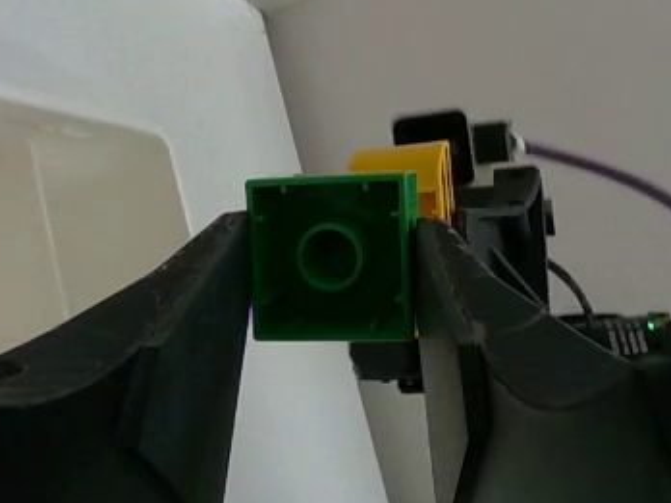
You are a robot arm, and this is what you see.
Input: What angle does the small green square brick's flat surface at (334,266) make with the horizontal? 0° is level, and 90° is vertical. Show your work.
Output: Normal (right, down, forward): x=-0.16, y=0.04, z=-0.99
Up: x=0.89, y=-0.31, z=-0.33
Result: 80 deg
